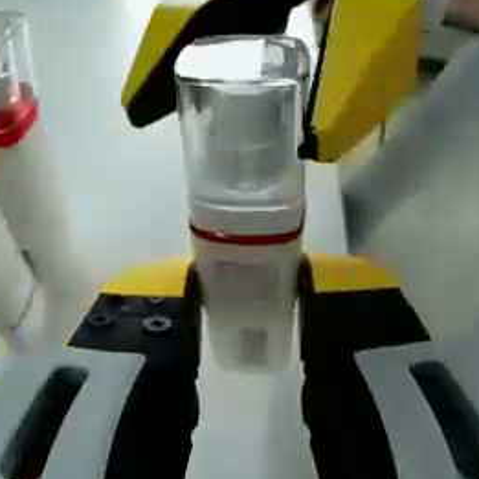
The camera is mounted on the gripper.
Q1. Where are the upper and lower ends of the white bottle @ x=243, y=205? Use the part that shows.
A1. x=237, y=36 and x=251, y=370

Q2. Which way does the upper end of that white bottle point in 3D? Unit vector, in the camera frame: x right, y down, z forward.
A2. (-0.04, -0.79, -0.62)

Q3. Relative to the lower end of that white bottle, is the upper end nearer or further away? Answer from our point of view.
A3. nearer

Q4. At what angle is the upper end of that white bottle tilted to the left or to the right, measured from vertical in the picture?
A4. 2 deg left

